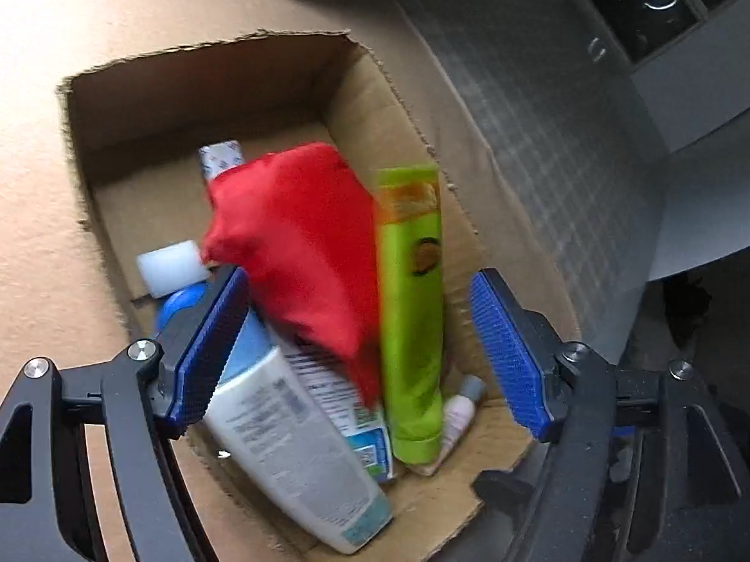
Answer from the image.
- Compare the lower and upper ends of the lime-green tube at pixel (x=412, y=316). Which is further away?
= Lower.
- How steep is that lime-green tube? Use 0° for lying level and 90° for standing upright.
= 19 degrees.
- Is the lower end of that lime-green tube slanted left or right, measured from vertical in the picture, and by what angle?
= Right by 2 degrees.
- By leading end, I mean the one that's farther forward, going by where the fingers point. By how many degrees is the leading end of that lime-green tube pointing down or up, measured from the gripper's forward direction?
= Up by 71 degrees.
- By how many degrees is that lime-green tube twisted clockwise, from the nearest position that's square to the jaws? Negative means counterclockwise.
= -4
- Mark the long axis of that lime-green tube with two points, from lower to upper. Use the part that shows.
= (x=415, y=463) and (x=404, y=166)
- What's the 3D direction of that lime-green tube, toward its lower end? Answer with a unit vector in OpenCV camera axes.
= x=0.06, y=0.97, z=0.22
